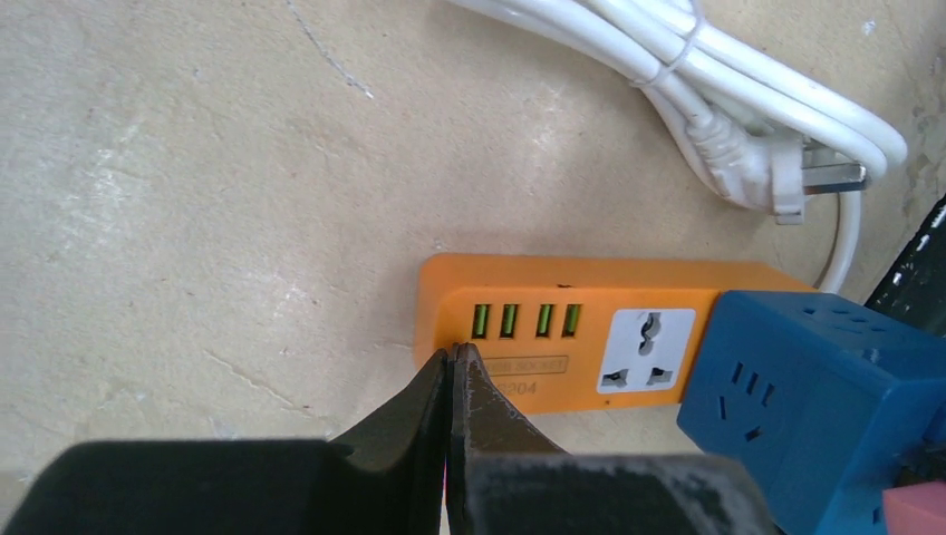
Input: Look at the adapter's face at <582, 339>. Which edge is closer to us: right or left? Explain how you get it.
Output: Normal (right, down, forward): (0.23, 0.32, -0.92)
Result: Left
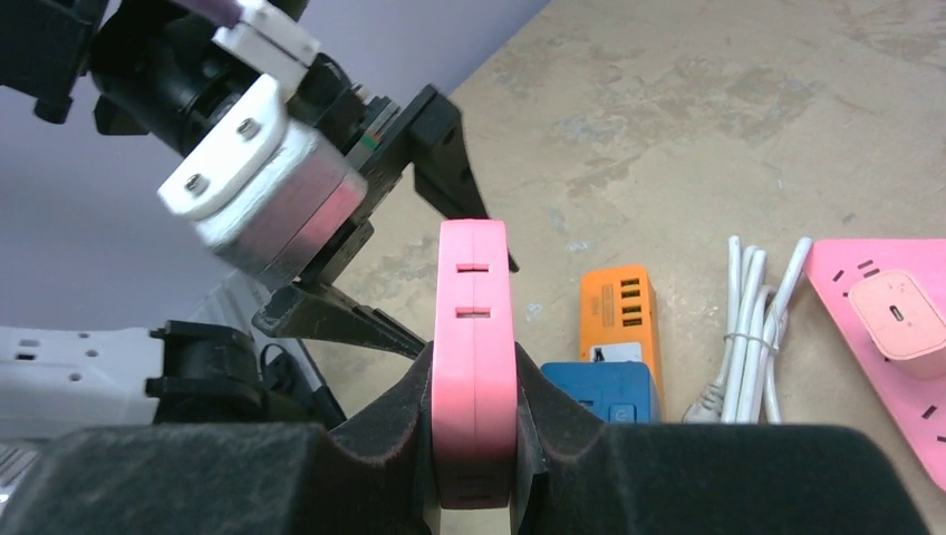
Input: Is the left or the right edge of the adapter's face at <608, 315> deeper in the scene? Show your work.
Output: Normal (right, down, forward): (-0.44, -0.53, -0.72)
Result: Left
